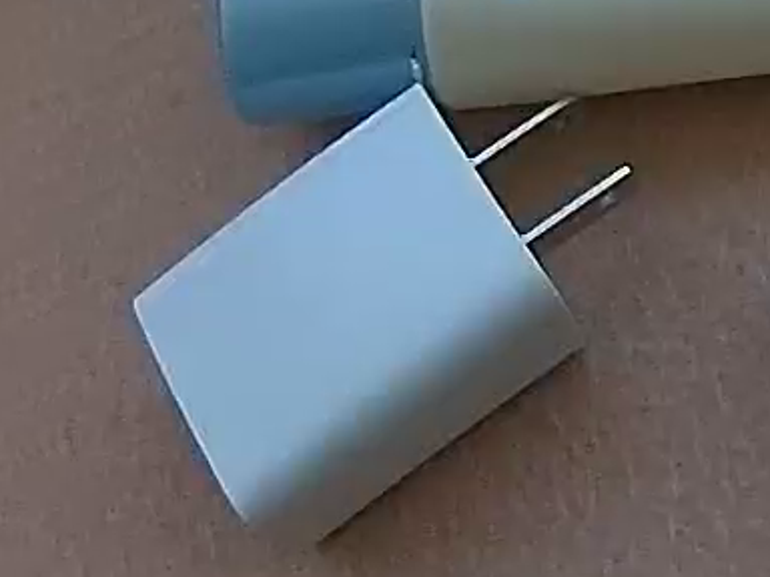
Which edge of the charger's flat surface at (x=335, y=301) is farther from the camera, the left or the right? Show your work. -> Normal (right, down, forward): [-0.31, -0.35, -0.88]
Result: the left edge
